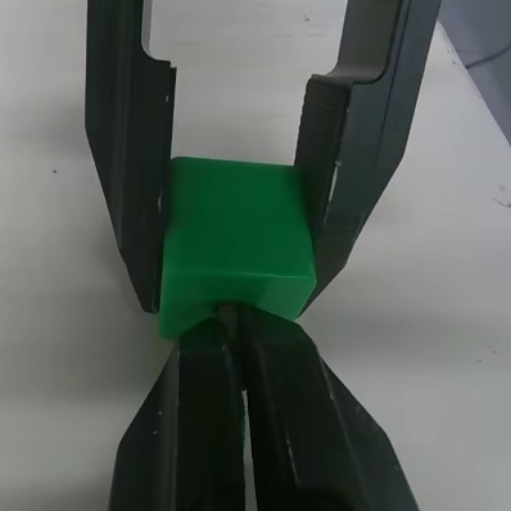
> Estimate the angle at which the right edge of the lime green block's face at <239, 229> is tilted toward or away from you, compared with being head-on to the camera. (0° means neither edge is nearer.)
Away by 10 degrees
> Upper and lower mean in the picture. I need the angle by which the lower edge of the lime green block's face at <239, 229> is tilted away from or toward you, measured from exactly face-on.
Toward by 36 degrees
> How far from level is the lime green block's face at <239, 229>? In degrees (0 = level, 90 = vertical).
3 degrees
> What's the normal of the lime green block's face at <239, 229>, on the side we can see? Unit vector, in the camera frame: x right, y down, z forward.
[0.17, -0.54, -0.83]
